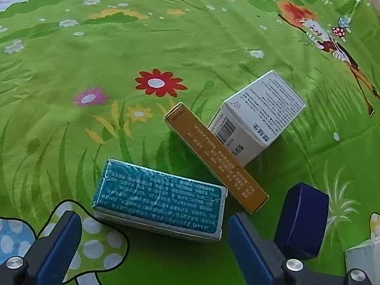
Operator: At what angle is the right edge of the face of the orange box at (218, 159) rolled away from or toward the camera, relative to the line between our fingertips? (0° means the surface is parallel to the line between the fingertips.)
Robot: 11° toward
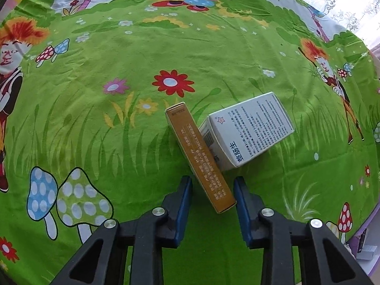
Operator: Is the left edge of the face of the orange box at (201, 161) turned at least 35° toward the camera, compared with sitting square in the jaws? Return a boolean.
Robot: false
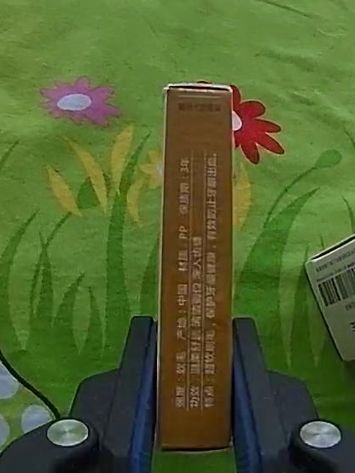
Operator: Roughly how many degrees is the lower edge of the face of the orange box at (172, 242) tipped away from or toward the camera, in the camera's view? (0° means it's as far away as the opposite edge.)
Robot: 12° toward
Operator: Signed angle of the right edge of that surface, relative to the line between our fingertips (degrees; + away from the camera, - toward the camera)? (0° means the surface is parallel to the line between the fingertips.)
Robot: 3
